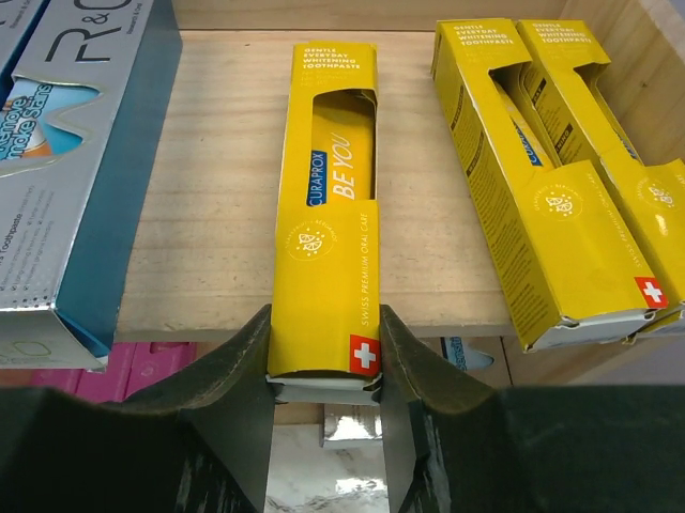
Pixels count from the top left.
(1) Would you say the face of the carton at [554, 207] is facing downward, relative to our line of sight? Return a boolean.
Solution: false
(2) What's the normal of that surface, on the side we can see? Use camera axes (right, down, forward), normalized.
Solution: (-0.01, -0.52, -0.85)
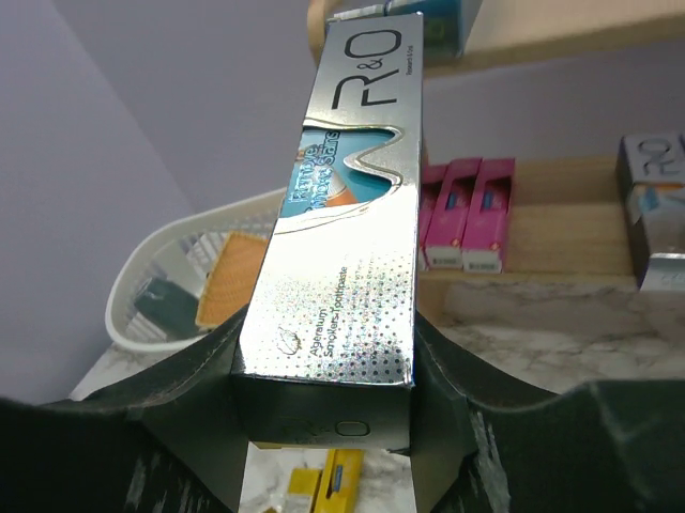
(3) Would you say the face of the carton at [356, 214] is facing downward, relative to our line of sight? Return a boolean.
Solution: false
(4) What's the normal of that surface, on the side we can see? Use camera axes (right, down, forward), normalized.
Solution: (-0.14, -0.59, -0.80)
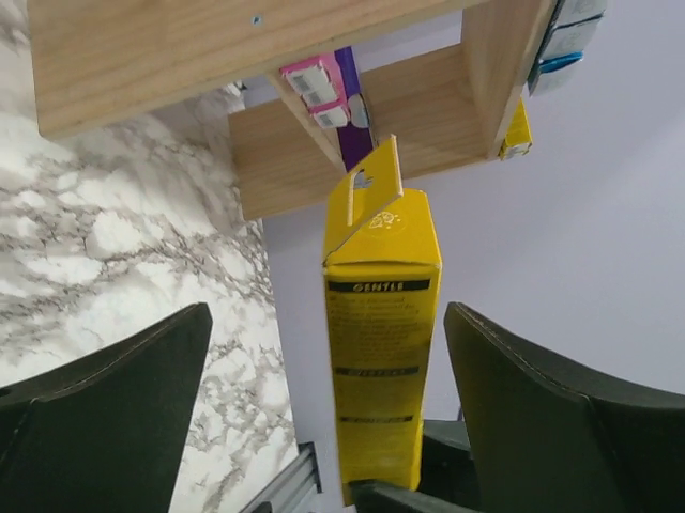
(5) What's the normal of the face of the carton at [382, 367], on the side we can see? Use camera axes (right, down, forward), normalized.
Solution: (-0.02, 0.61, -0.79)
